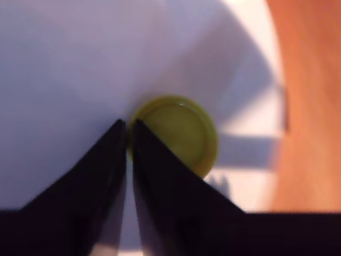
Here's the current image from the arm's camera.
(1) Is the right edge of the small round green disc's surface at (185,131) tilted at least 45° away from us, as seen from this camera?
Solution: no
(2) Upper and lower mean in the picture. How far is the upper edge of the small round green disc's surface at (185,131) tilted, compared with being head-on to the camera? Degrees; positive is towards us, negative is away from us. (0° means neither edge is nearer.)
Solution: 3
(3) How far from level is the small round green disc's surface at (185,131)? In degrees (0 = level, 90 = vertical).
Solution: 9°
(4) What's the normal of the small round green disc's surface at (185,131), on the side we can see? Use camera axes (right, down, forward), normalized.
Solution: x=0.32, y=0.04, z=-0.95
